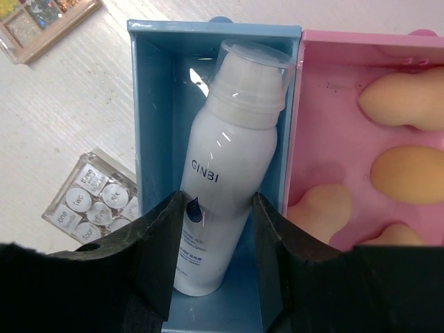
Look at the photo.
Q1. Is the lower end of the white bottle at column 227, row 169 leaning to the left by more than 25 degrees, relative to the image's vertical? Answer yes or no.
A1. no

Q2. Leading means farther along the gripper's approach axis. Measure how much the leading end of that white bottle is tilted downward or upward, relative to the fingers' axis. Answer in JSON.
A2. {"direction": "up", "degrees": 69}

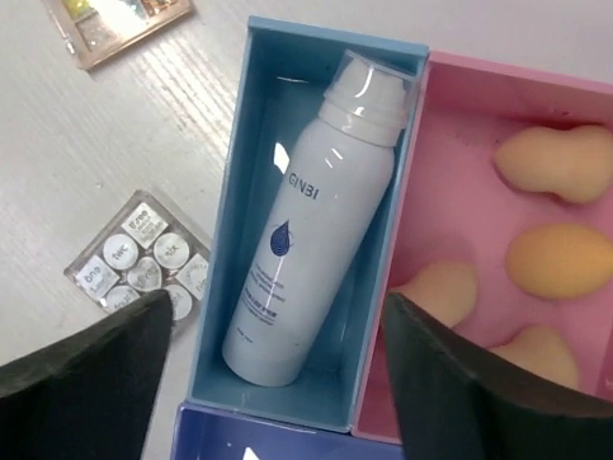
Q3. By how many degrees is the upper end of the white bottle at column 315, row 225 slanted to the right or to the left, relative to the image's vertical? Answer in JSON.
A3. {"direction": "right", "degrees": 22}

